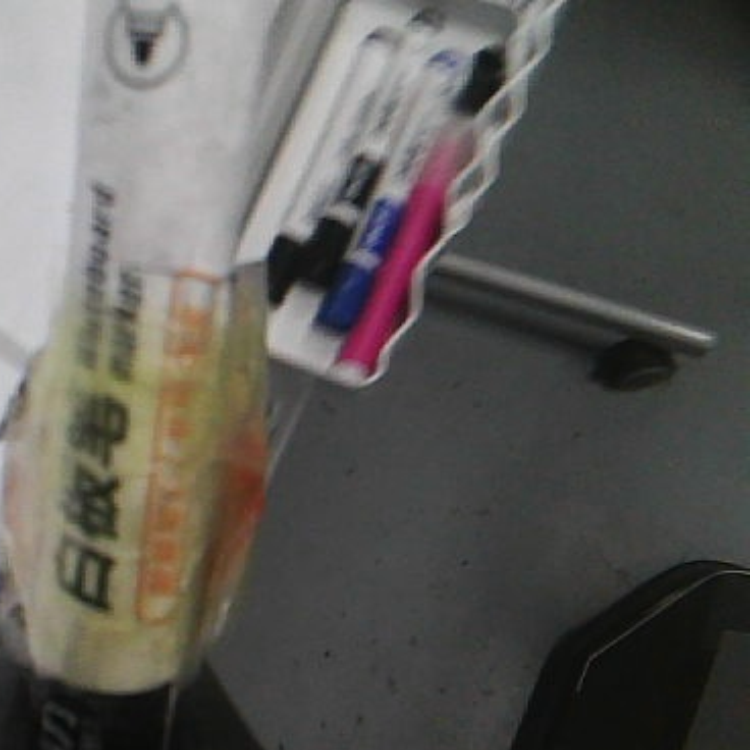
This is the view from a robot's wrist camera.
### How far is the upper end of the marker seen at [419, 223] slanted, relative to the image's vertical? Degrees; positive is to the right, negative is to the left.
23

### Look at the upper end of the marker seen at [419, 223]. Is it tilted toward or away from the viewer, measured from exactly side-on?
away

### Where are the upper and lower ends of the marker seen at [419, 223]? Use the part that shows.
[495, 47] and [351, 382]

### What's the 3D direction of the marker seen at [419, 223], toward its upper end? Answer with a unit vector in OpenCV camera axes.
(0.34, -0.86, 0.37)

